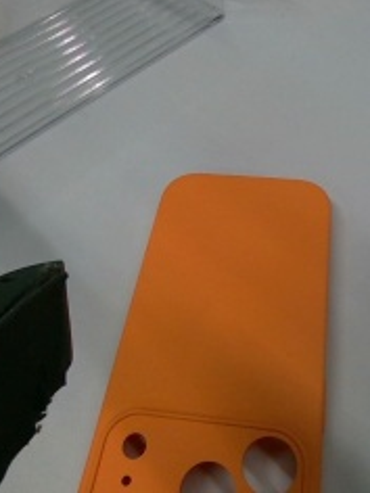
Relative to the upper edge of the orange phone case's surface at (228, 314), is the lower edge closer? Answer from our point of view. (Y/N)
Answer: Y
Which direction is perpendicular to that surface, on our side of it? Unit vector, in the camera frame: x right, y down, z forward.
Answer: [-0.17, -0.54, -0.82]
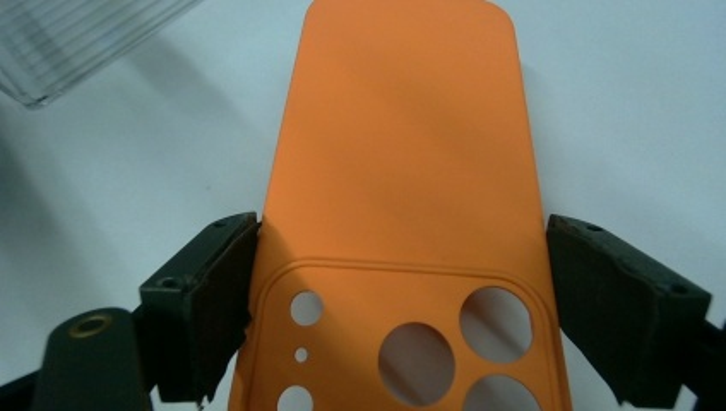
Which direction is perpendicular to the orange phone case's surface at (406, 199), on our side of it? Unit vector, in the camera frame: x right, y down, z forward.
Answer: [-0.01, -0.43, -0.90]
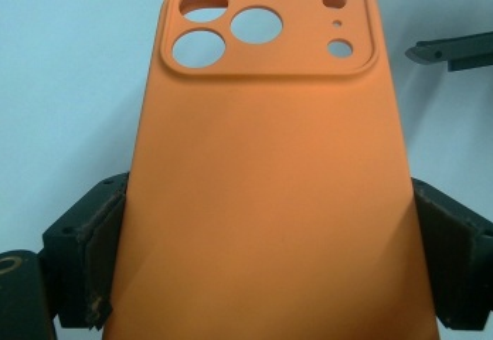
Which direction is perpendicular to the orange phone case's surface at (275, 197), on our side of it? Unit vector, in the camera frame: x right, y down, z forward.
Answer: [0.02, -0.32, -0.95]
